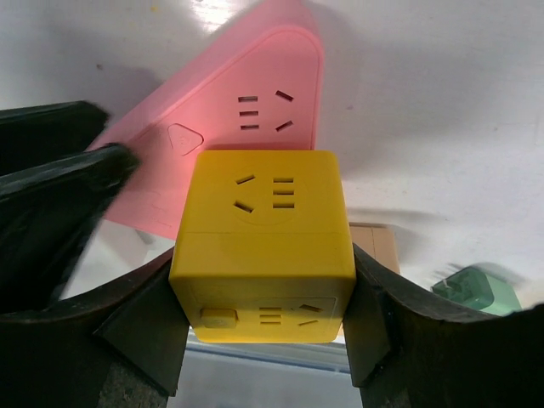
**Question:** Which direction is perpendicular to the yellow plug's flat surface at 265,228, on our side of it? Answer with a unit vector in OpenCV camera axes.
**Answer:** [-0.01, -0.59, -0.81]

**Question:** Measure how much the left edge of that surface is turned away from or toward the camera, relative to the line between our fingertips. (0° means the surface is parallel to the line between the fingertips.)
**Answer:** 1 degree toward the camera

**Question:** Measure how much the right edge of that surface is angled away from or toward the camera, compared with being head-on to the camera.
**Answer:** 1 degree toward the camera

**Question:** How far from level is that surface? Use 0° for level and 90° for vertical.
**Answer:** 83 degrees

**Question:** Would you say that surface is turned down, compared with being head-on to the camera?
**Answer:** No

